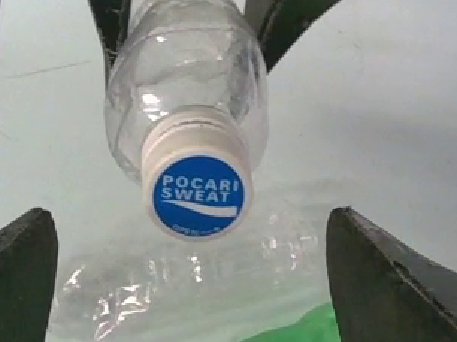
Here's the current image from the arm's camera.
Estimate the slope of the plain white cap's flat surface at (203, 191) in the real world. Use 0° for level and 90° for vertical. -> 39 degrees
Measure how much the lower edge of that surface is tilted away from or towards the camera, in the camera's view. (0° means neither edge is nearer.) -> 25 degrees away from the camera
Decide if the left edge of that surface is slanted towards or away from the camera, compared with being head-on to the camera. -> Towards the camera
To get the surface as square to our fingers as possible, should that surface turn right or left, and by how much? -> Turn it 12 degrees left
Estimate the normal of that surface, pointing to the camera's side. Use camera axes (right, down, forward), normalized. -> x=0.22, y=0.39, z=-0.89
